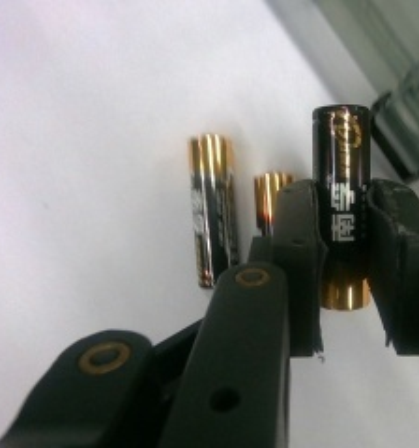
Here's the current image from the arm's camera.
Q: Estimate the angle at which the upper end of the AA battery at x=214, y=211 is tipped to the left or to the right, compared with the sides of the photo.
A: 5 degrees left
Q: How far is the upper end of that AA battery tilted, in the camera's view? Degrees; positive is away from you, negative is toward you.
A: 0
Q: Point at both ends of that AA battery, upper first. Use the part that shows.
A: x=208, y=135 and x=220, y=285
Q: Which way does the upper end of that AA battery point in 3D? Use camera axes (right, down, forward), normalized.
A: (-0.08, -1.00, -0.02)
